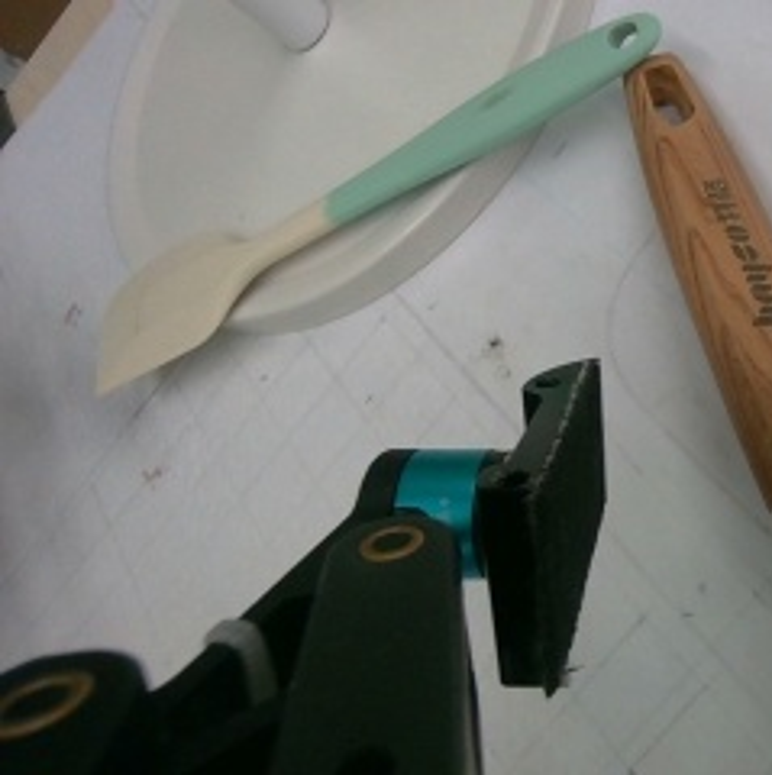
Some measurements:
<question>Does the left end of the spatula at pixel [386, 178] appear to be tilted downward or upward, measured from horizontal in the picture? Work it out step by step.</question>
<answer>Ends: left [66, 362]; right [658, 22]
Result: down</answer>
